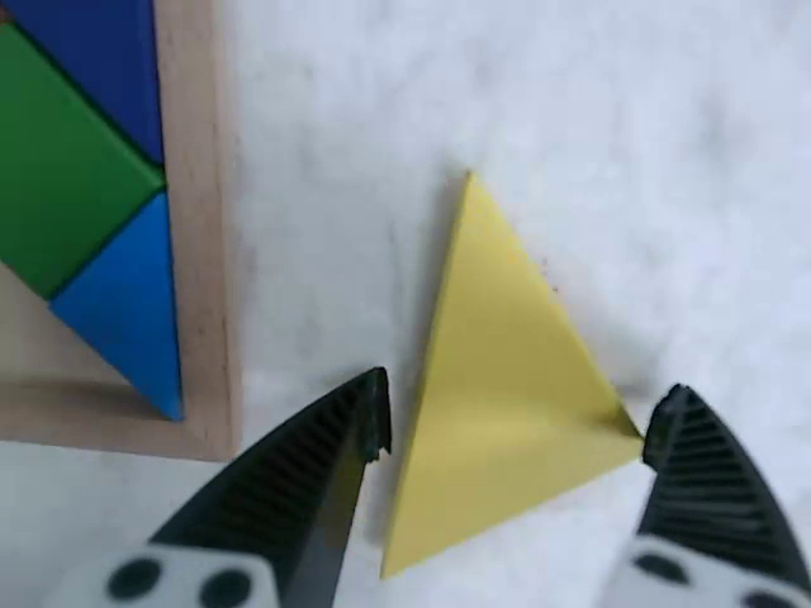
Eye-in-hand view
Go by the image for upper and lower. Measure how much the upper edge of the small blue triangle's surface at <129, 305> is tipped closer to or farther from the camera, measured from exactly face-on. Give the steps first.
Normal (right, down, forward): [-0.05, 0.36, -0.93]
Result: 24 deg closer to the camera.
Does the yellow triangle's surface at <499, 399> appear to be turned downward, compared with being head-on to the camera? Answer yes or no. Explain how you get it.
Normal (right, down, forward): [-0.09, 0.31, -0.95]
Result: Yes.
